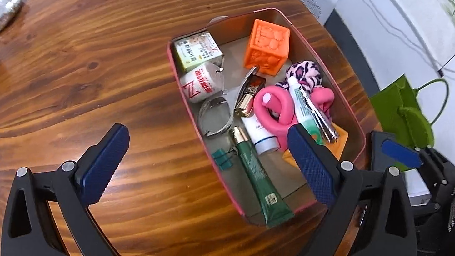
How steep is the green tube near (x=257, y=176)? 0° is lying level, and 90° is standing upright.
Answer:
23 deg.
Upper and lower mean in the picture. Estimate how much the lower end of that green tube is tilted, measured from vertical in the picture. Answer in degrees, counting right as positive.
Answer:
26
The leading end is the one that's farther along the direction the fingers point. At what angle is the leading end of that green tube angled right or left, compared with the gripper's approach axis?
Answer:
Left by 17 deg.
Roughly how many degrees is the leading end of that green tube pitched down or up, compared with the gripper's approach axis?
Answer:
Up by 20 deg.
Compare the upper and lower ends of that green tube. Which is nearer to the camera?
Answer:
Lower.
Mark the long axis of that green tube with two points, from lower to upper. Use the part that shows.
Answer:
(x=280, y=223) and (x=234, y=127)
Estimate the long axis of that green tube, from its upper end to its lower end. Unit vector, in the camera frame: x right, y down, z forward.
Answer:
x=0.34, y=0.77, z=-0.54
